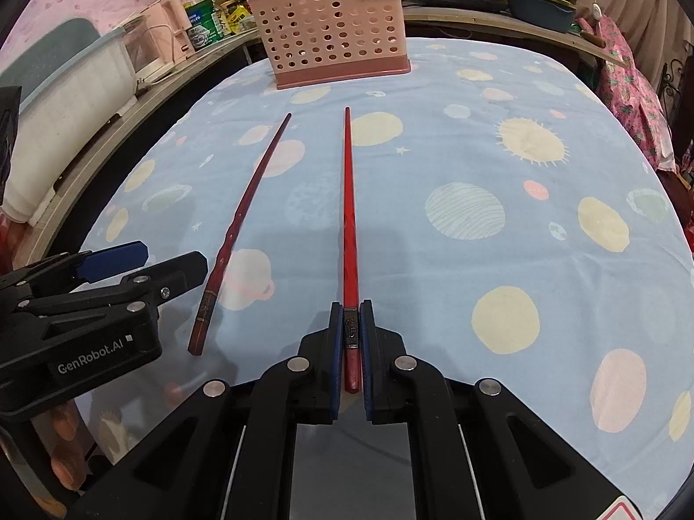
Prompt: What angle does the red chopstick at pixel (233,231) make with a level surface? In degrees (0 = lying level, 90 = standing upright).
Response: 0 degrees

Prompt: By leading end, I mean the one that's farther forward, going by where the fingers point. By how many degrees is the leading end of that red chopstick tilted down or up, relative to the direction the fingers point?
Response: 42 degrees up

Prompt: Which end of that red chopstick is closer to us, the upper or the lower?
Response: lower

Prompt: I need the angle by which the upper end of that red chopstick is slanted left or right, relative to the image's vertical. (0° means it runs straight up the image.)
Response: 22 degrees right

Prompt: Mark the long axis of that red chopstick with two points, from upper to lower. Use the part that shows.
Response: (290,113) and (193,355)

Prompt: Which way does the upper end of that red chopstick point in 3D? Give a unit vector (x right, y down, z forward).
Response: (0.11, -0.86, 0.49)

